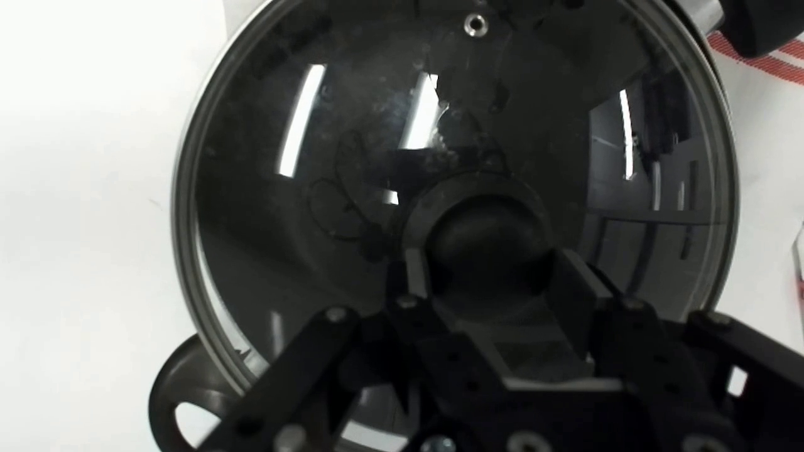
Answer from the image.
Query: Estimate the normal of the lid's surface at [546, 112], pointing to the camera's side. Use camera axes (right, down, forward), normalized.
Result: x=0.07, y=0.23, z=-0.97
